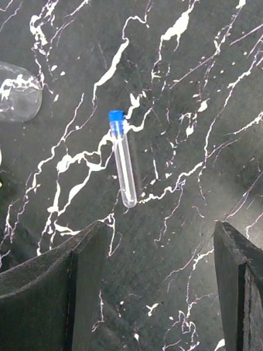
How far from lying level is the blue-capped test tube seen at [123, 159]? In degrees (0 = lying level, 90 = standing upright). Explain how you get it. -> Ends: upper [114, 110]; lower [131, 207]
Axis, lower to upper (right, down, forward): x=-0.16, y=-0.99, z=0.02
Up: x=-0.47, y=0.06, z=-0.88
Result: 0°.
